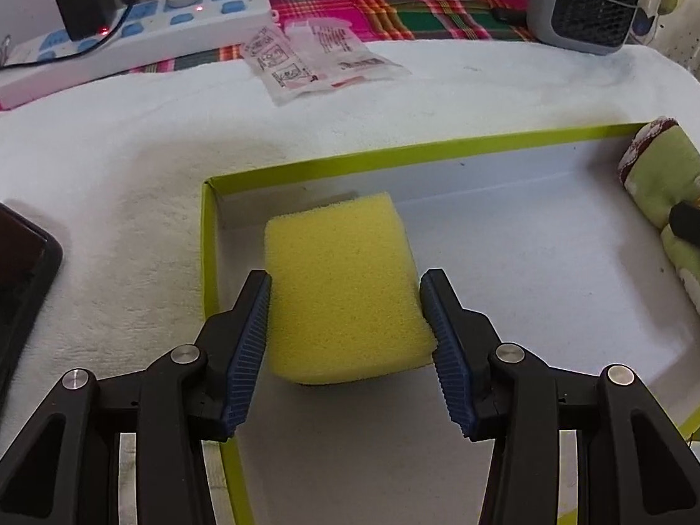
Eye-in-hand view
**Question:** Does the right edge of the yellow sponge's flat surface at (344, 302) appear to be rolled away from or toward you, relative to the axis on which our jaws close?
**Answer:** Toward

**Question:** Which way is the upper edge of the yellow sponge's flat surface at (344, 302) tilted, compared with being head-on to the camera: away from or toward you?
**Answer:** Away

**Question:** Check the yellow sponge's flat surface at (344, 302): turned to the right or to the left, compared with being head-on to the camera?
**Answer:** Left

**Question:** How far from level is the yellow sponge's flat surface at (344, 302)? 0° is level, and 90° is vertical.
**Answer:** 12 deg

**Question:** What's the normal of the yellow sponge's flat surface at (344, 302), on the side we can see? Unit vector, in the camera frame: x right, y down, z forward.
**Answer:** [-0.14, -0.47, -0.87]

